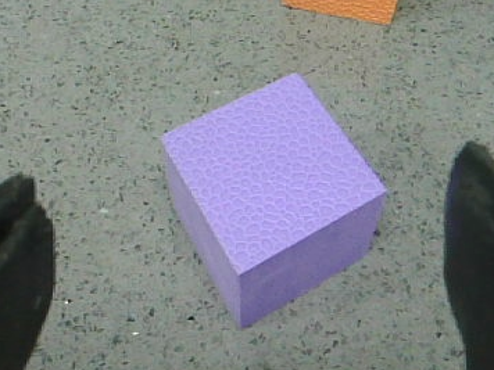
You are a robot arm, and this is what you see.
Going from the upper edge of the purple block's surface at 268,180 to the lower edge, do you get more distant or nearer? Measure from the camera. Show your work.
Normal (right, down, forward): [0.00, -0.46, -0.89]
Result: nearer

